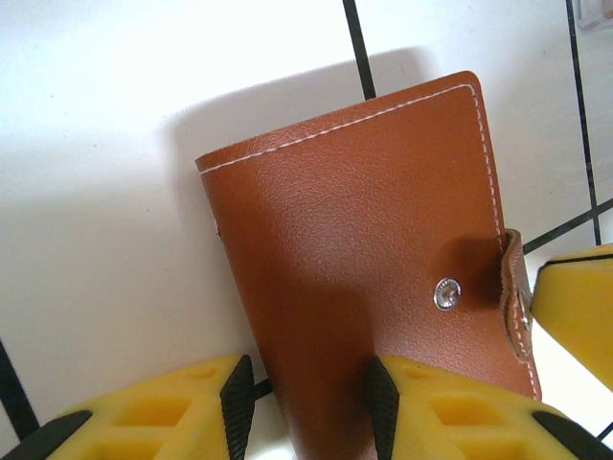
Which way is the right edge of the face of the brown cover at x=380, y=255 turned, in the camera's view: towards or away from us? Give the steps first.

Normal (right, down, forward): (0.38, 0.07, -0.92)
Result: away

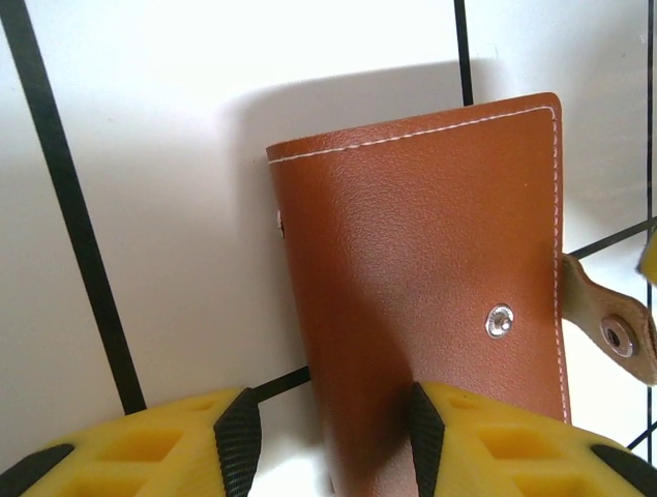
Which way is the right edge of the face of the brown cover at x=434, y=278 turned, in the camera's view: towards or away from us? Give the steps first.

Normal (right, down, forward): (0.41, 0.17, -0.89)
Result: away

